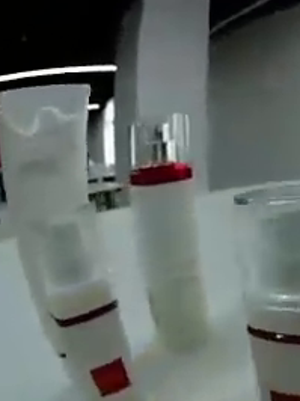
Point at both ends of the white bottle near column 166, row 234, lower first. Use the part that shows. column 189, row 350 and column 155, row 116
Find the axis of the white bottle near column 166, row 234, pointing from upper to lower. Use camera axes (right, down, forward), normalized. x=0.14, y=0.99, z=0.05
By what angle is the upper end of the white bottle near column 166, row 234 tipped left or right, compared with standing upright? 1 degree left.
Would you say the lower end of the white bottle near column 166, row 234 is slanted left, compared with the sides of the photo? No.
